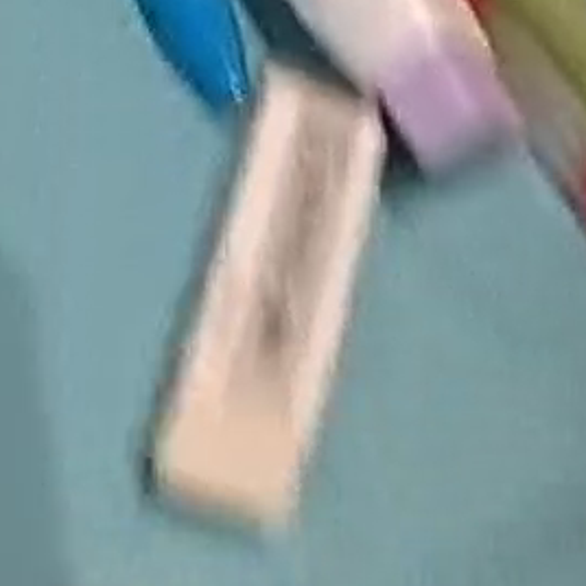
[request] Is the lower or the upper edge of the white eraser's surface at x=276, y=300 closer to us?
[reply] lower
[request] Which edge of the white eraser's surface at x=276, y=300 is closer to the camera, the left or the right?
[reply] left
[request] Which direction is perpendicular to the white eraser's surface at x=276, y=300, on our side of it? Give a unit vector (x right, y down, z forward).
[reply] (0.36, -0.45, -0.82)
